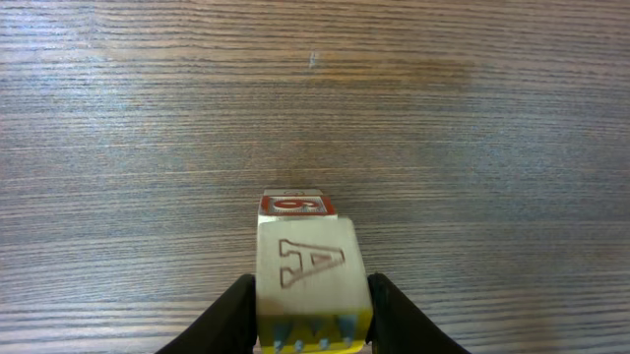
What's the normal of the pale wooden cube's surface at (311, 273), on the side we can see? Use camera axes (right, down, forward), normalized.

(0.02, -0.82, -0.58)

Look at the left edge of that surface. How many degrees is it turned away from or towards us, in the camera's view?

1° towards

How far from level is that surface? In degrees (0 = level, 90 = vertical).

66°

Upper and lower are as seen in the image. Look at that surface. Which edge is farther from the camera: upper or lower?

upper

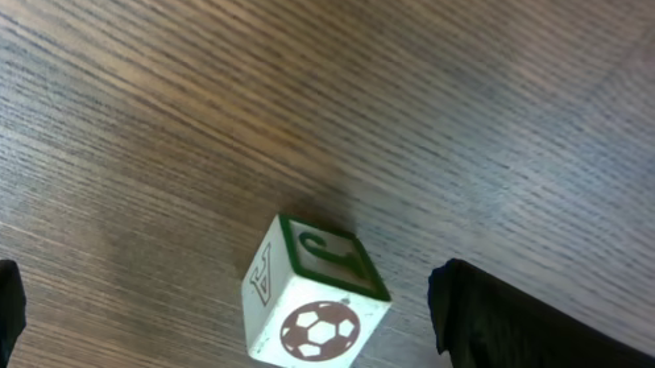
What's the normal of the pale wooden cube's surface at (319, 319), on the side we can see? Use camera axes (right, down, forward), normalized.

(0.20, 0.46, -0.87)

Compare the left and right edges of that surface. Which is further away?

right

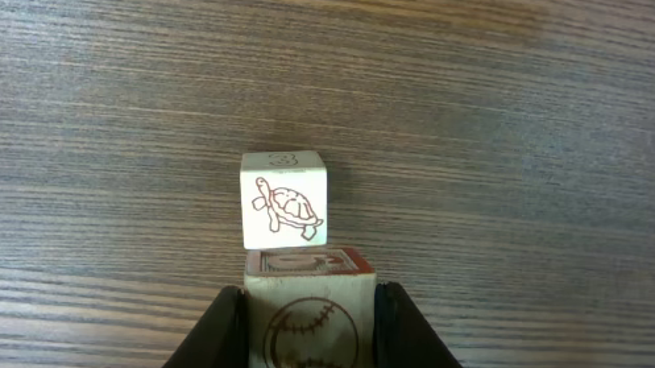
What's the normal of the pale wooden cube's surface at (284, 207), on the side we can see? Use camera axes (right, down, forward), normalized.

(0.13, 0.24, -0.96)

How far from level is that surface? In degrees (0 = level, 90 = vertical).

3°

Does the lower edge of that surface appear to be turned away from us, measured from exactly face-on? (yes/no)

yes

